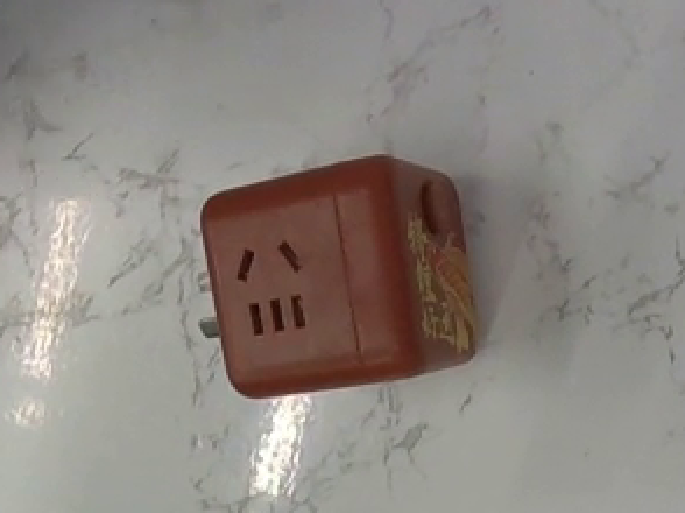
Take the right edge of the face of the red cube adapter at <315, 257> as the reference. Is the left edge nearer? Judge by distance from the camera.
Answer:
no
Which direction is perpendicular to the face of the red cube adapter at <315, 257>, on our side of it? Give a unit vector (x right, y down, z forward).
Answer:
(-0.44, 0.01, -0.90)
